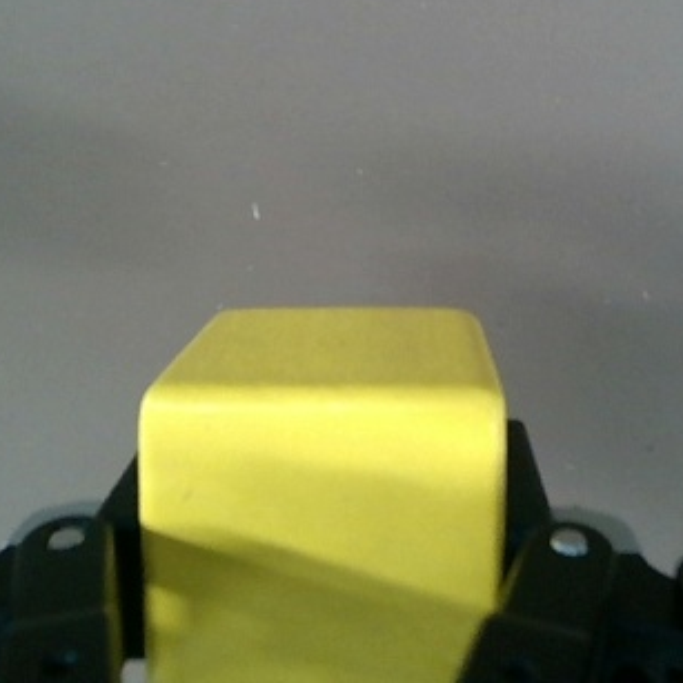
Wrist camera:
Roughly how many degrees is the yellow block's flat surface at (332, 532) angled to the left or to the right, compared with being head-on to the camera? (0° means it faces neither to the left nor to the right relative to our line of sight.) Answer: 3° to the left
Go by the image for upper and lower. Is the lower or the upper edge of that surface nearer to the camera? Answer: the upper edge
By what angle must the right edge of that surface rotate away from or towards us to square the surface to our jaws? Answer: turn it 1° towards us
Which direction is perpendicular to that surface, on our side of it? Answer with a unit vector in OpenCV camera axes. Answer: [-0.04, 0.28, -0.96]
